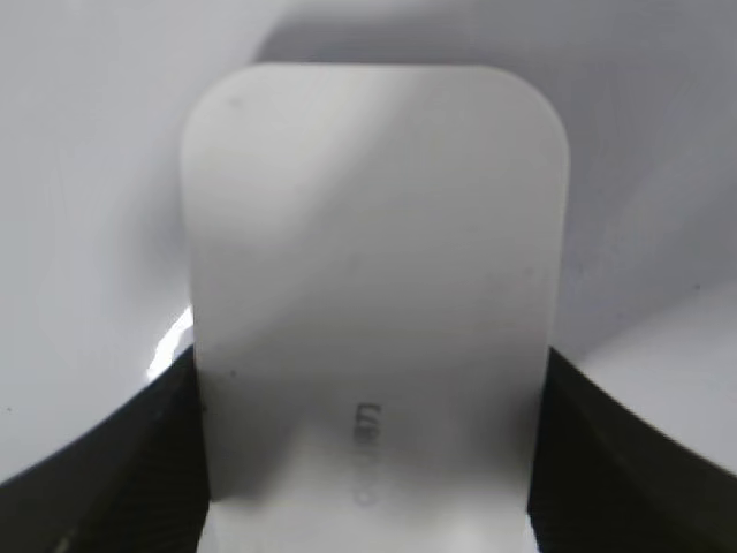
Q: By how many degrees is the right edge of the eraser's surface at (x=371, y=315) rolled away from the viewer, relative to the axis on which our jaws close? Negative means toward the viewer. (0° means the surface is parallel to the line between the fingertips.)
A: -4
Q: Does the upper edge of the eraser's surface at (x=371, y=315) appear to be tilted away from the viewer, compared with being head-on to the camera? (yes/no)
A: No
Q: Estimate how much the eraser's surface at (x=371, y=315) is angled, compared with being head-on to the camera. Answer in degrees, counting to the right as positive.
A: -2
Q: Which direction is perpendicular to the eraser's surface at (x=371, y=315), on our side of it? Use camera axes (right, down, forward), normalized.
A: [-0.04, 0.28, -0.96]
